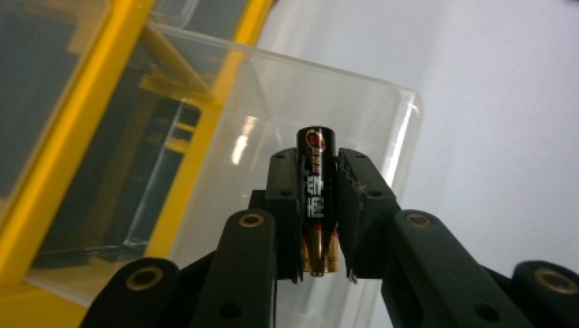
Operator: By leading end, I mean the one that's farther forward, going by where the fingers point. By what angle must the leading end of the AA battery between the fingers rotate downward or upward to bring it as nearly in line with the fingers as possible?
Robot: turn it 54° down
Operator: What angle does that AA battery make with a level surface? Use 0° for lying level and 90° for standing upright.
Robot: 6°
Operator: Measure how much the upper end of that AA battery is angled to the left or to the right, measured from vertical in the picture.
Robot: 2° left
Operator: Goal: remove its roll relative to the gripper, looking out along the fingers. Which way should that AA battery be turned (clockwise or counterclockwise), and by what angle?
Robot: 0°
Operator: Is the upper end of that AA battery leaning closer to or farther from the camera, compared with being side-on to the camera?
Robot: farther
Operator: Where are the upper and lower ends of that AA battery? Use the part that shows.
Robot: 316,126 and 320,275
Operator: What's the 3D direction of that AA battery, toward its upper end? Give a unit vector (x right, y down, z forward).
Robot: [0.00, -0.95, 0.33]
